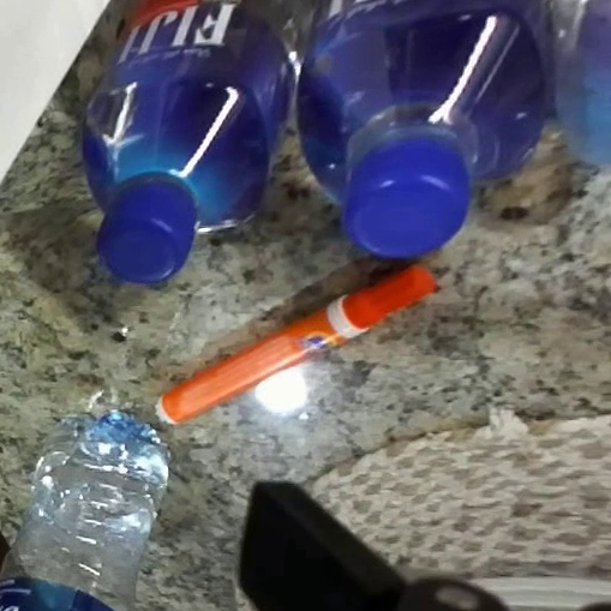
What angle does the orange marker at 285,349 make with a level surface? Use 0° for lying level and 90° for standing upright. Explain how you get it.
Ends: right 431,274; left 158,415
Axis, left to right (right, down, forward): x=0.75, y=-0.45, z=-0.49
Up: x=-0.12, y=0.65, z=-0.75
Result: 0°.
